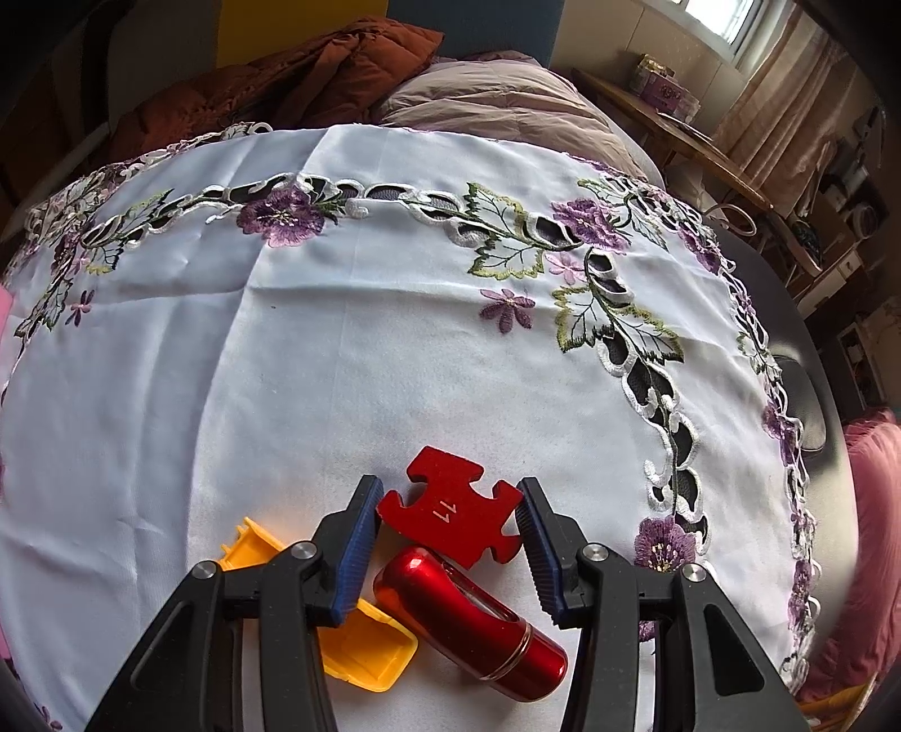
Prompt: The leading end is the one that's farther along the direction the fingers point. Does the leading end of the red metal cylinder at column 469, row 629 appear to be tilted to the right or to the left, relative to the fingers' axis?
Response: Left

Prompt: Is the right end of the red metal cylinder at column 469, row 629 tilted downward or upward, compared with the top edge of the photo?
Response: Down

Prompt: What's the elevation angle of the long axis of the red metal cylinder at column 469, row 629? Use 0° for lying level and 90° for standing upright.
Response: 7 deg

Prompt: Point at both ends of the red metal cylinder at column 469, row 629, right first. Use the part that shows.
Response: column 557, row 686 and column 387, row 563

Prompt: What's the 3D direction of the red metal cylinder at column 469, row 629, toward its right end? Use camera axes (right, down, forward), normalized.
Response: [0.76, 0.58, -0.30]

